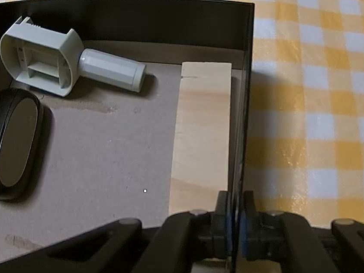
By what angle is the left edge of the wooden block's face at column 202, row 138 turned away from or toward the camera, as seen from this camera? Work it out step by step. Normal (right, down, forward): [-0.16, -0.33, -0.93]
Result: 6 degrees away
